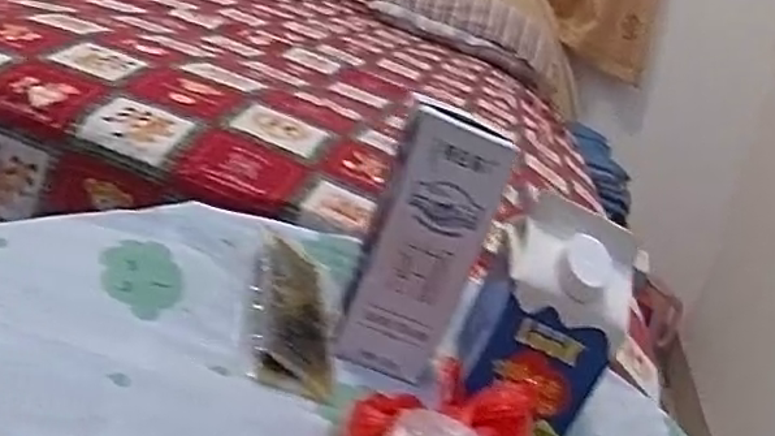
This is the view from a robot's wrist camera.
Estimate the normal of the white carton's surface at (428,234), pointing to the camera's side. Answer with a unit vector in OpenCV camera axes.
[0.10, 0.34, -0.94]

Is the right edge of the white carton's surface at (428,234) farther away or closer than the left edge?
Farther away

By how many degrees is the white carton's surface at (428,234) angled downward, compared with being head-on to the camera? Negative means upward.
21

